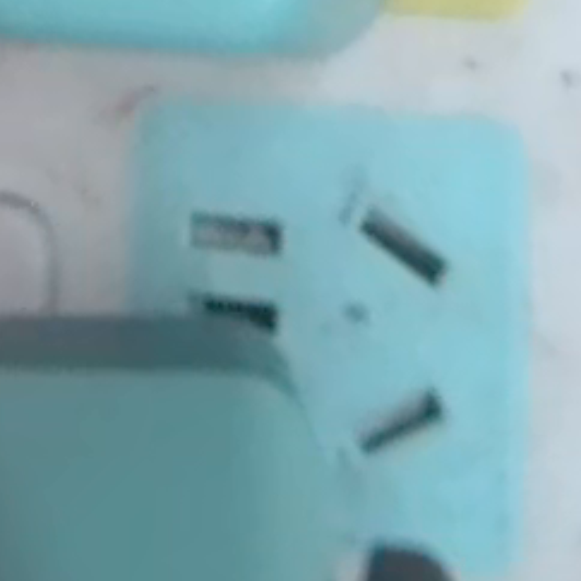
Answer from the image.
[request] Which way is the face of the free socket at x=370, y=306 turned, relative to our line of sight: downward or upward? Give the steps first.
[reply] Normal (right, down, forward): [-0.15, 0.17, -0.97]
Result: Down
